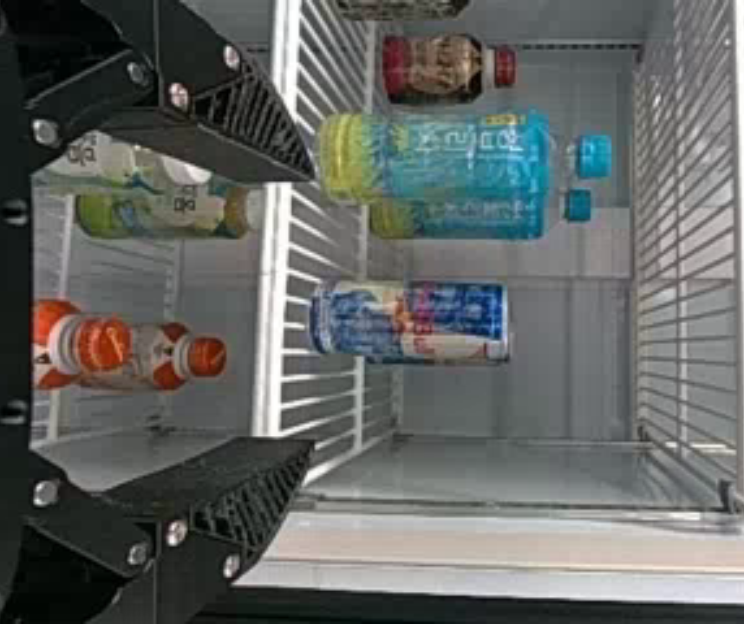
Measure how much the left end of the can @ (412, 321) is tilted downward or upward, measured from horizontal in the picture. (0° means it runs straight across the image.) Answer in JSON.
{"direction": "up", "degrees": 3}
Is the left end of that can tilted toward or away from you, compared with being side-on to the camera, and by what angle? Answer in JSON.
{"direction": "away", "degrees": 10}
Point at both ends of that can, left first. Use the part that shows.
(309, 315) and (510, 326)
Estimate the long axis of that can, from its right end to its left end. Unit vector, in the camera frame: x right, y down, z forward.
[-0.97, -0.05, 0.23]
